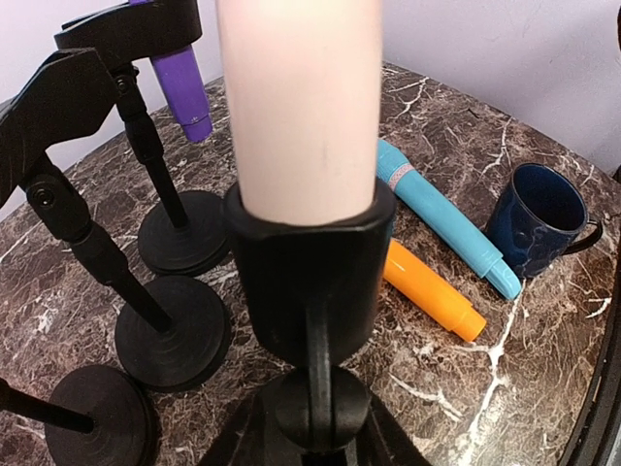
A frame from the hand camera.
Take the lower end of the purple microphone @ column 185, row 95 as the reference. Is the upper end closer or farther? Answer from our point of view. closer
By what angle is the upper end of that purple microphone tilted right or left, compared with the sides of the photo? left by 21°
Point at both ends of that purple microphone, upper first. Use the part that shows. column 169, row 50 and column 203, row 139
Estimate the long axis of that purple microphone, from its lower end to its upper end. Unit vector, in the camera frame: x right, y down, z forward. [-0.08, -0.56, -0.82]
